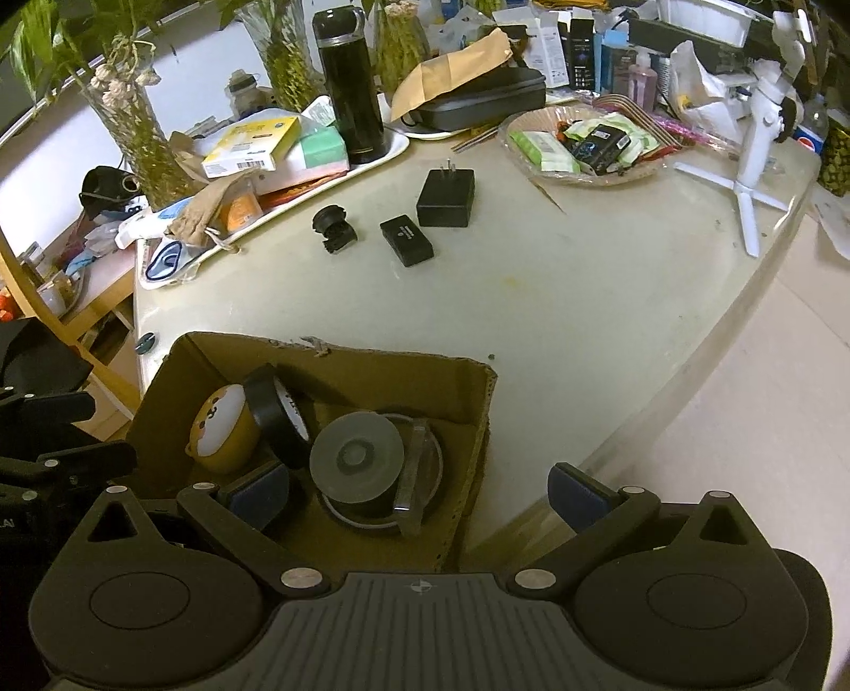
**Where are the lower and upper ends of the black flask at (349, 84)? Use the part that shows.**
(368, 162) and (330, 8)

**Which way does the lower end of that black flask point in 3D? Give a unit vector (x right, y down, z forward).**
x=0.13, y=0.61, z=0.78

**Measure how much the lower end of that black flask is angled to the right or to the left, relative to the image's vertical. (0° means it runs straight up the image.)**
to the right by 14 degrees

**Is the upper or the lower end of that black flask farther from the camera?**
the lower end

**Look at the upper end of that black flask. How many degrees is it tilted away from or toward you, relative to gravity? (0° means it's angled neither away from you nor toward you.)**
away from me by 1 degree

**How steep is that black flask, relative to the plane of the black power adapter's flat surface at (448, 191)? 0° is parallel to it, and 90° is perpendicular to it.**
88 degrees

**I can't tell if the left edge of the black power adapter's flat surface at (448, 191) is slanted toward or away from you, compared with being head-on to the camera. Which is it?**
away from me

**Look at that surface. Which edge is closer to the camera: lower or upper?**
the lower edge

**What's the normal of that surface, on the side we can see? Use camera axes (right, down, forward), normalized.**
x=-0.14, y=-0.59, z=-0.80

